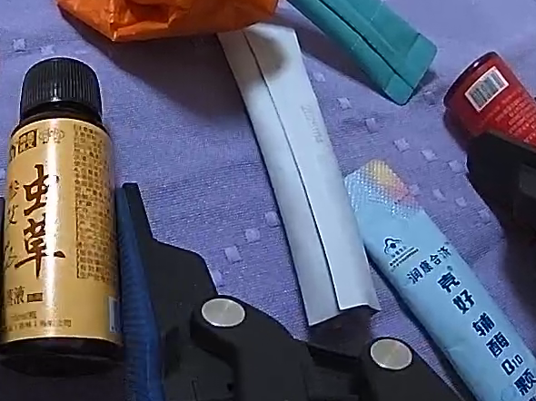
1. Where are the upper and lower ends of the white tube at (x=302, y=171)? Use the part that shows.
(x=252, y=22) and (x=342, y=321)
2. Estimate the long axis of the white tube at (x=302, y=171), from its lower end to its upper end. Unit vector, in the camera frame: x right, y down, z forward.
[-0.22, -0.85, 0.48]
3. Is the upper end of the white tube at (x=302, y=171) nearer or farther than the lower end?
Farther
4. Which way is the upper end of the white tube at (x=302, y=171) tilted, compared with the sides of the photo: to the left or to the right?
To the left
